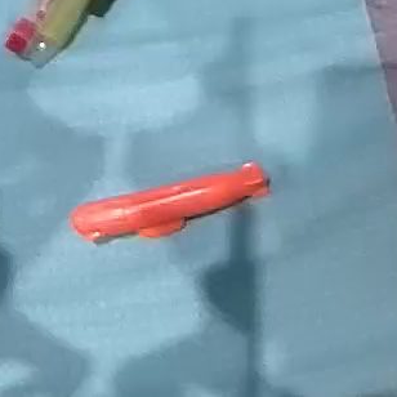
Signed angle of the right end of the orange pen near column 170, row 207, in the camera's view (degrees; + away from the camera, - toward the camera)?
-6

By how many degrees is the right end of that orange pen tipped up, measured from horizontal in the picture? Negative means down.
14

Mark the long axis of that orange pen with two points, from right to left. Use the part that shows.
column 268, row 179 and column 71, row 229

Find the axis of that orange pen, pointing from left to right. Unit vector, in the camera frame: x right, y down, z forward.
(0.95, -0.31, -0.07)

